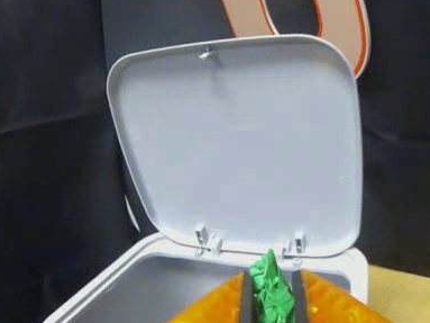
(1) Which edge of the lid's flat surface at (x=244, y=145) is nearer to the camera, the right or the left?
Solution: Right.
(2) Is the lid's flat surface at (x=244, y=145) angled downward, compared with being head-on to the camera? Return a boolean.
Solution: True
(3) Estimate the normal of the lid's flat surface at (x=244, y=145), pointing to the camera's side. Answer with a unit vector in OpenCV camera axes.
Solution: (-0.35, 0.51, -0.78)
